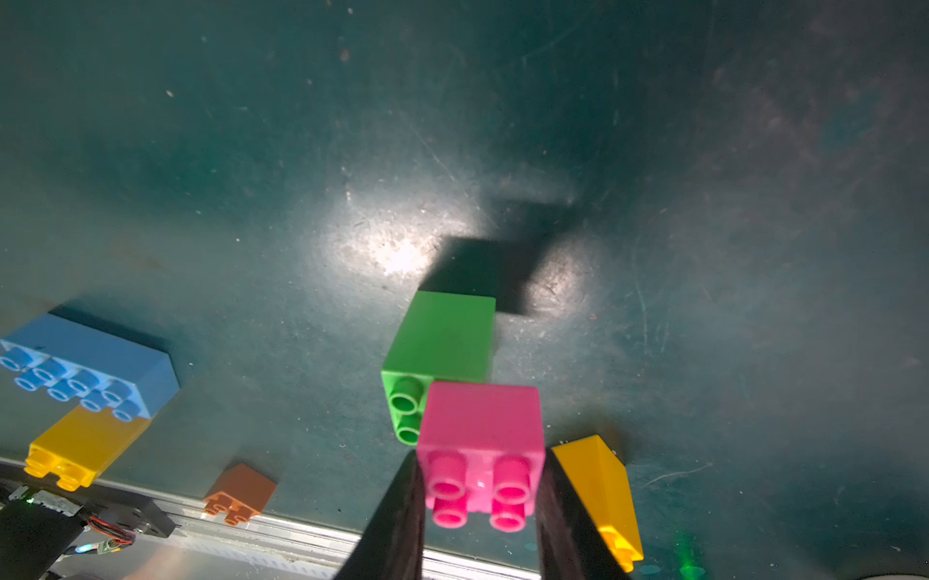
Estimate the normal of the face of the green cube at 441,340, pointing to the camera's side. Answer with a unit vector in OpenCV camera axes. [0.04, -0.78, -0.62]
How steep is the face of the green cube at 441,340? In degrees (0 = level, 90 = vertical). 87 degrees.
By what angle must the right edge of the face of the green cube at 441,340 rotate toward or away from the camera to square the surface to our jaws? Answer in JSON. {"turn": "toward", "degrees": 3}
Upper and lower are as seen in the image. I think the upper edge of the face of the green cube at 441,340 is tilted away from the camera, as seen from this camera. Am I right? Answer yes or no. Yes.
